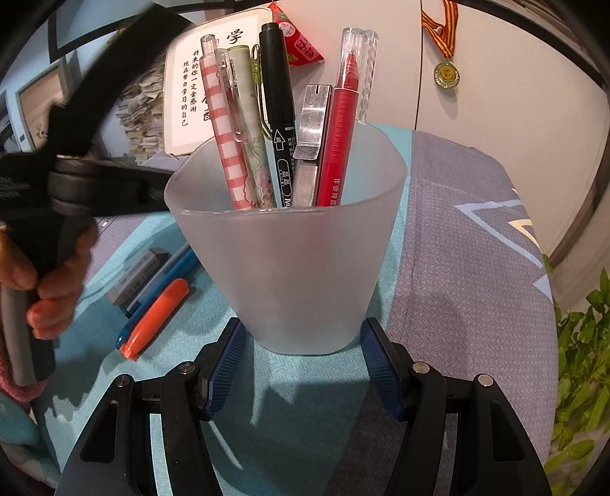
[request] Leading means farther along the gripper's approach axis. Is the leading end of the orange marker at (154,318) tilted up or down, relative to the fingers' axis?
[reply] Up
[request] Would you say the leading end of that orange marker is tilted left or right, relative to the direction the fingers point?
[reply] Right
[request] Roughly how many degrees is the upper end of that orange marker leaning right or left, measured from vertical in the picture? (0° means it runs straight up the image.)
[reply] Right by 37 degrees
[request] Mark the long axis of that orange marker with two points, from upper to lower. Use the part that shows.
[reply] (185,280) and (125,357)
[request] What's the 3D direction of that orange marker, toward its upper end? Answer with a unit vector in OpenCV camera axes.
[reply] x=0.46, y=-0.67, z=0.59
